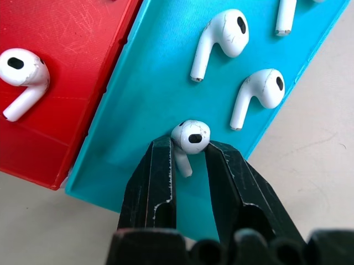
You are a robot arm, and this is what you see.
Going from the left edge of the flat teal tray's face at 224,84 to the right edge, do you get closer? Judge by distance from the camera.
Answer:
no
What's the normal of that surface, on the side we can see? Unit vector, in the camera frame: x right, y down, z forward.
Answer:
[0.17, 0.31, -0.94]
